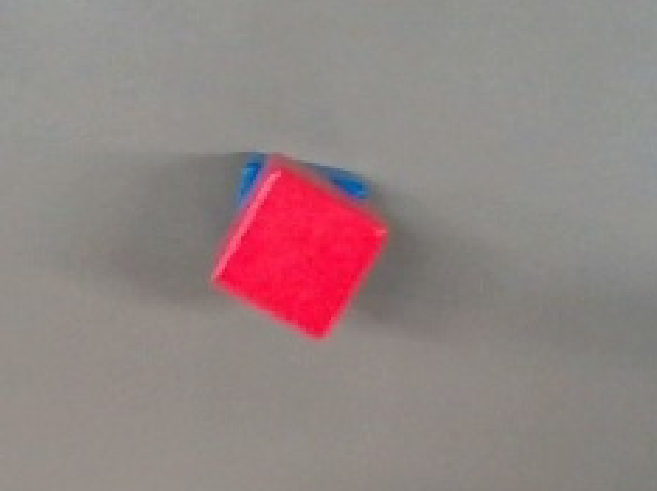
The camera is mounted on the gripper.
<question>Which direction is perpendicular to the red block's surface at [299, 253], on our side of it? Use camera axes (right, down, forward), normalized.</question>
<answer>(-0.03, 0.23, -0.97)</answer>
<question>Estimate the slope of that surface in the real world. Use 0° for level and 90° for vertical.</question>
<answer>6 degrees.</answer>
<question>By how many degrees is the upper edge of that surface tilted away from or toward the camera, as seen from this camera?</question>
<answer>Toward by 14 degrees.</answer>
